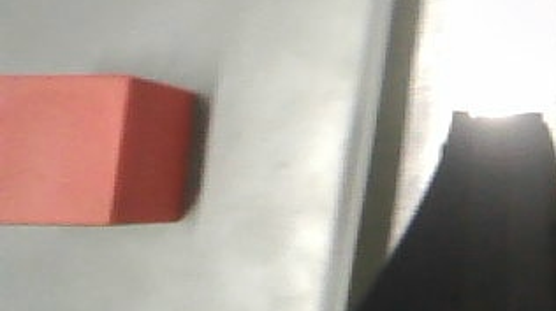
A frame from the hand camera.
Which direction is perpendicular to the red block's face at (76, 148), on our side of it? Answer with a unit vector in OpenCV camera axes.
x=-0.12, y=-0.04, z=-0.99
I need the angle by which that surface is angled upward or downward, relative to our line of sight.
up by 3°
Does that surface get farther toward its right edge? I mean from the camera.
no
